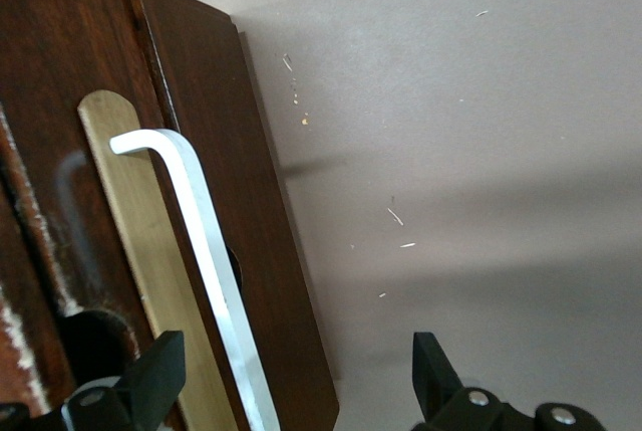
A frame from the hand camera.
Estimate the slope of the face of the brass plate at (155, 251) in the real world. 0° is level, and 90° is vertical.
89 degrees
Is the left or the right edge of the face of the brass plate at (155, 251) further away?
right
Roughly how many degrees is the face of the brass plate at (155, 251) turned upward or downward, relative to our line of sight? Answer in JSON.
{"direction": "up", "degrees": 12}
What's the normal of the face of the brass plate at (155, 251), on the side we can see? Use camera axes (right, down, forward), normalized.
x=0.91, y=-0.21, z=-0.36
